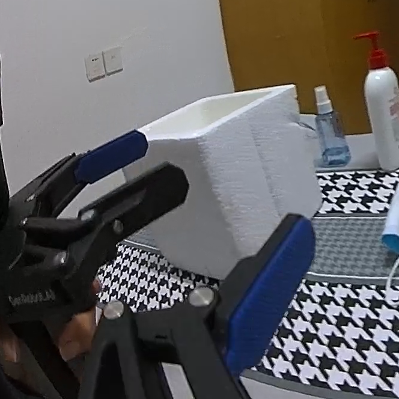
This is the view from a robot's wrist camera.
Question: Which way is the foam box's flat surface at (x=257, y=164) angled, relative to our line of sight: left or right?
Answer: right

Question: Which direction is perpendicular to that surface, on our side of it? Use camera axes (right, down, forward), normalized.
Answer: [0.66, 0.03, -0.75]

